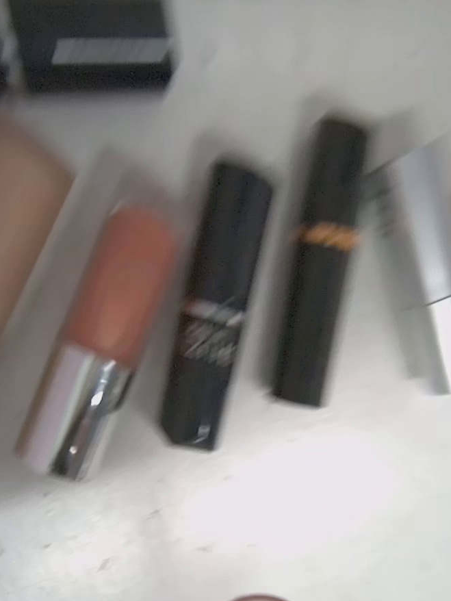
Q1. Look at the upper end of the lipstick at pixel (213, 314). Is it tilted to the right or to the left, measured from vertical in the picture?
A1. right

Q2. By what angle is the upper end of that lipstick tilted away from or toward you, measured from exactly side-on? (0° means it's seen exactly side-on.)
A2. 0 degrees

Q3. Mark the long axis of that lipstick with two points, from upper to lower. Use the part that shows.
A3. (243, 165) and (186, 446)

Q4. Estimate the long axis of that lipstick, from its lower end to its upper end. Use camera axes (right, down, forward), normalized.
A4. (0.22, -0.97, 0.03)

